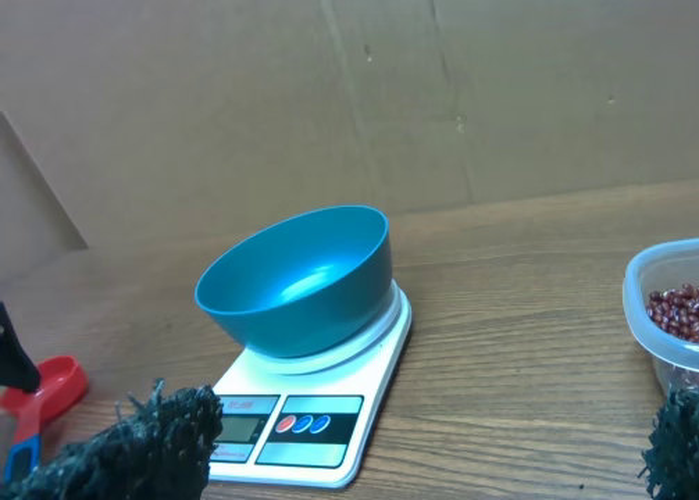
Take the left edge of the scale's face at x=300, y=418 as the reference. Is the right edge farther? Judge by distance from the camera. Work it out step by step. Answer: Normal (right, down, forward): (-0.35, -0.79, -0.50)
Result: no
